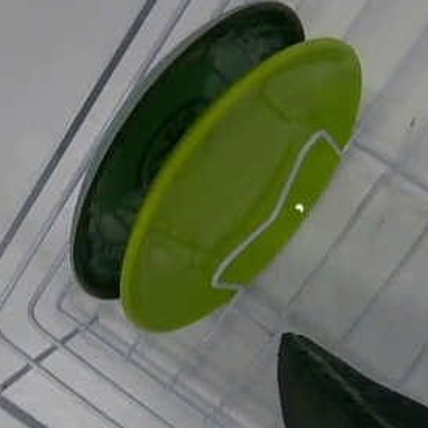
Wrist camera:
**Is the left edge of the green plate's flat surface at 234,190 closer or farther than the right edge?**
Closer.

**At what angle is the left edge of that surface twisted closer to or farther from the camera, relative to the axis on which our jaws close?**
43 degrees closer to the camera.

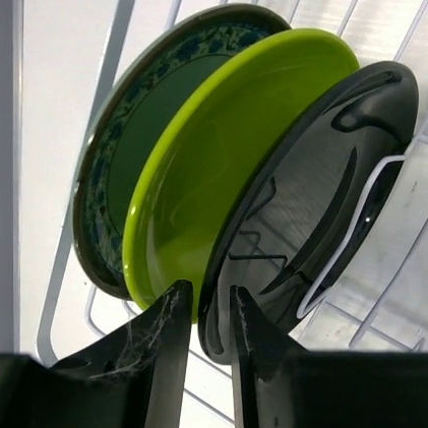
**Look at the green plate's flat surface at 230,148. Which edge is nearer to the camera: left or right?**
The left edge.

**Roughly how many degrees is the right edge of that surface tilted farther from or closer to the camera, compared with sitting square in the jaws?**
38 degrees farther from the camera.

